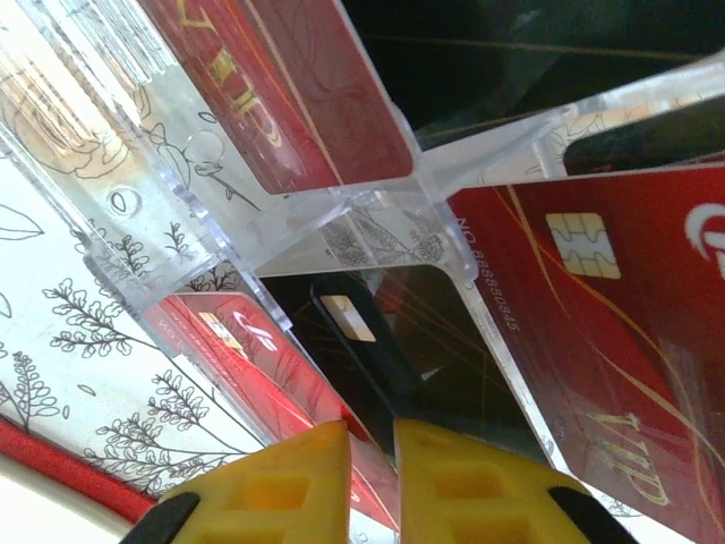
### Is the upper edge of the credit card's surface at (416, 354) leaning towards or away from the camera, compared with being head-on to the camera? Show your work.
Normal (right, down, forward): x=-0.48, y=0.57, z=-0.66
Result: Towards

